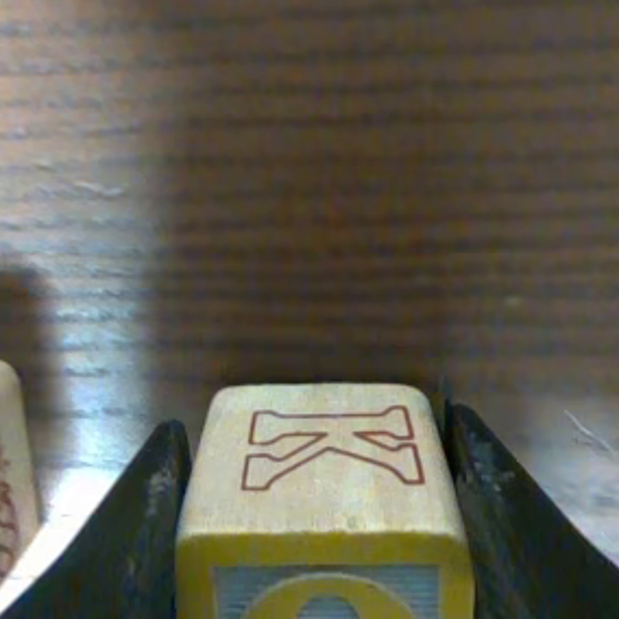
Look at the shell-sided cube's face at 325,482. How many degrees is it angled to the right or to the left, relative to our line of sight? left by 2 degrees
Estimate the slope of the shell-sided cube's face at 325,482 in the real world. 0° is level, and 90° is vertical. 78 degrees
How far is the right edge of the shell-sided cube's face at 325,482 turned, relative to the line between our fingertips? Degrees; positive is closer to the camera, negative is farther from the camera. 2
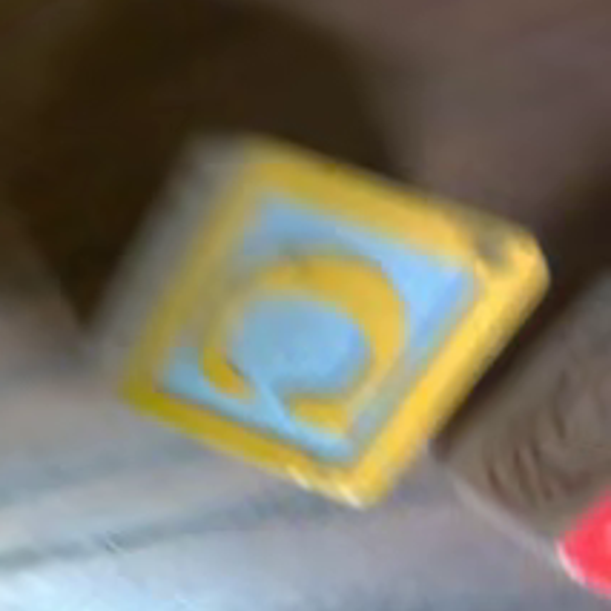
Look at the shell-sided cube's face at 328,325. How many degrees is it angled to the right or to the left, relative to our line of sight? right by 13 degrees
